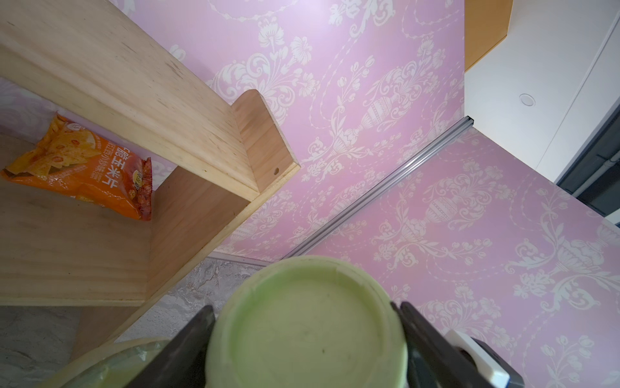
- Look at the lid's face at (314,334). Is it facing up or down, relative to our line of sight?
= up
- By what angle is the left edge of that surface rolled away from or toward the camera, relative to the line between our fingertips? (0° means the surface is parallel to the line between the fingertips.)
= 7 degrees away
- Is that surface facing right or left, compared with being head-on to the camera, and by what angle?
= 6 degrees left
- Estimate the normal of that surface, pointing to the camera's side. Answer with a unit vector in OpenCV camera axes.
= x=-0.12, y=-0.80, z=-0.59
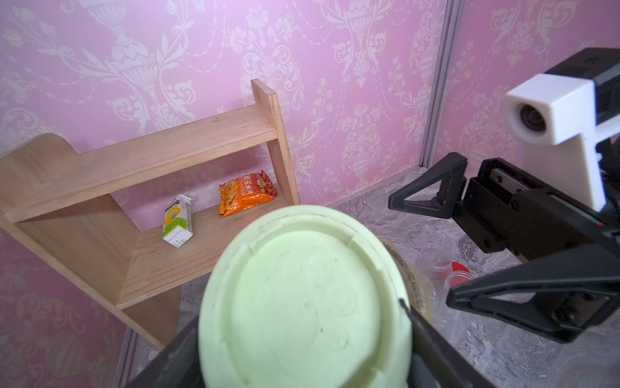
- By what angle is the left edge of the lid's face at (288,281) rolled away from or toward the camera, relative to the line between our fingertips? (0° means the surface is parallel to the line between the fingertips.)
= 2 degrees toward
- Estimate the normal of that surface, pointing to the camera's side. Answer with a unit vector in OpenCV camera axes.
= x=0.03, y=-0.53, z=-0.85
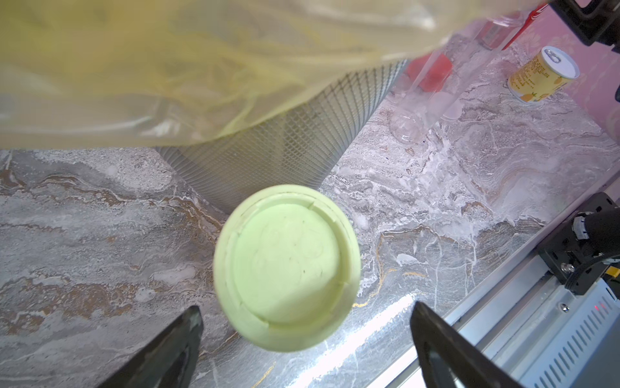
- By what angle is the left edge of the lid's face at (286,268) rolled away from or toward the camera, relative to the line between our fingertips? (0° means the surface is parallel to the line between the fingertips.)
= 11 degrees toward
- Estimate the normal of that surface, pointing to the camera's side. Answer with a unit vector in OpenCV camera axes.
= x=0.19, y=-0.32, z=-0.93
